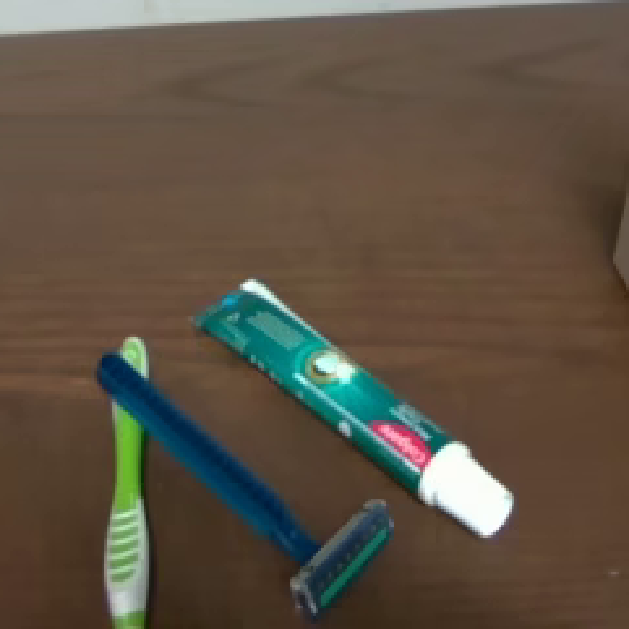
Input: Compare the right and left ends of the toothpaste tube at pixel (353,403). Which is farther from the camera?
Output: left
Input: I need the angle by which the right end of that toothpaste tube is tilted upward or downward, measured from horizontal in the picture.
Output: down by 38 deg
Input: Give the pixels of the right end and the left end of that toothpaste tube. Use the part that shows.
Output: (503,522) and (216,295)
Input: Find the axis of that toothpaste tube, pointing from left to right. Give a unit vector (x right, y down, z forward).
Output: x=0.67, y=0.48, z=-0.57
